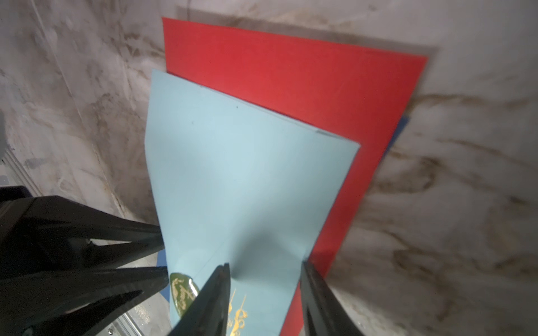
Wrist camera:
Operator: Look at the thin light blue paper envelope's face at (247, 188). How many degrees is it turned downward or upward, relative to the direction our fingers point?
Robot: Up by 12 deg.
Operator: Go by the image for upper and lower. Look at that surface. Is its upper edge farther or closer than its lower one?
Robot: Closer.
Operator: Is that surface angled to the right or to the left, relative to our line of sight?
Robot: Left.
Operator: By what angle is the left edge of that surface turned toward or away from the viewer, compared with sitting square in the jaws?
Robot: Away by 27 deg.
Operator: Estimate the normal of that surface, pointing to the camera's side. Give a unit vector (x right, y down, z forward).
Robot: x=-0.44, y=0.23, z=-0.87
